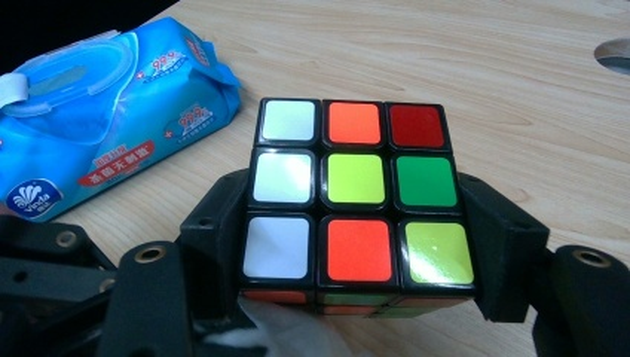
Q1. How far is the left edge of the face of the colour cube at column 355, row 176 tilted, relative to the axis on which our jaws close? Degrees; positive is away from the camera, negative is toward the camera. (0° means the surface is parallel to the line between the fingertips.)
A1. 0

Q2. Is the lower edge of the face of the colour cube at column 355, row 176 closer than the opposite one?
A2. yes

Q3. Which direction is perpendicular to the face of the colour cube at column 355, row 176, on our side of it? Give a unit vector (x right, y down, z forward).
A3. (0.01, -0.47, -0.88)

